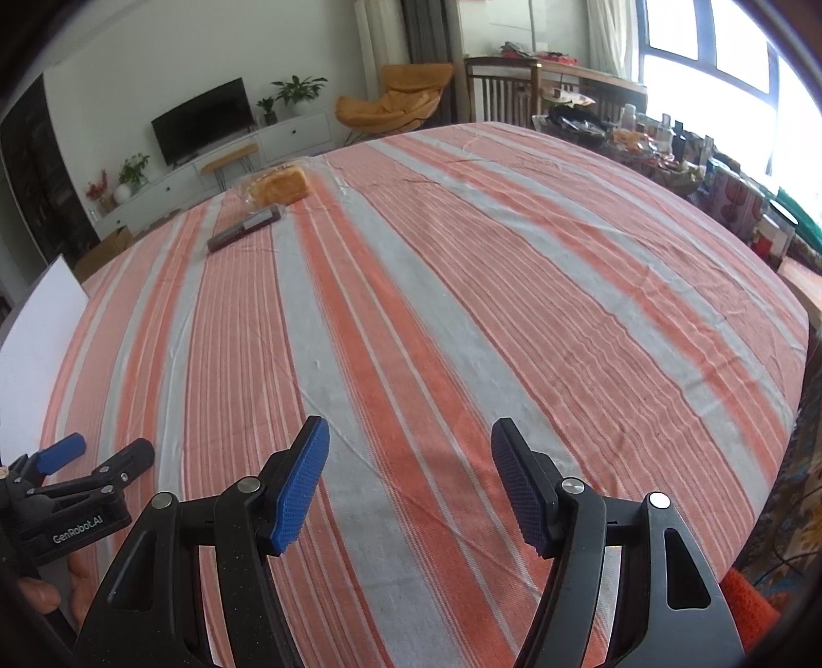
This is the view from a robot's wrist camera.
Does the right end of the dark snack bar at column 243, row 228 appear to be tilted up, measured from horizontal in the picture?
Yes

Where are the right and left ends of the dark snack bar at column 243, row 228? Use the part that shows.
column 281, row 209 and column 207, row 248

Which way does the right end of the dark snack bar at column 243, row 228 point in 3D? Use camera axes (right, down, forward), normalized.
x=0.87, y=-0.45, z=0.22

